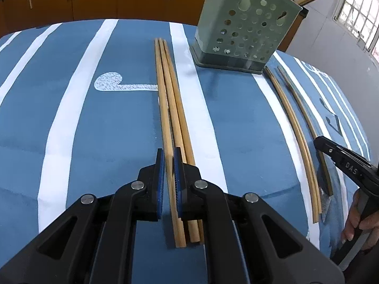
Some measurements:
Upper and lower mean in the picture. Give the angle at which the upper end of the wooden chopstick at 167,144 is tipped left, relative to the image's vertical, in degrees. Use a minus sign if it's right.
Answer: 6
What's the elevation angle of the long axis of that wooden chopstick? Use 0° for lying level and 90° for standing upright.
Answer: 0°
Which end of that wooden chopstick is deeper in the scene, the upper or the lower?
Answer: upper
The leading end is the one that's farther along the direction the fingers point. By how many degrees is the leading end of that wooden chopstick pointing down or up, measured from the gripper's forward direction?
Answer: 38° up
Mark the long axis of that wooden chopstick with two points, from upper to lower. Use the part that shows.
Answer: 157,38 and 178,247
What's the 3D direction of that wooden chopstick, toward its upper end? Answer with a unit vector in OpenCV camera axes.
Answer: x=-0.16, y=-0.90, z=0.42
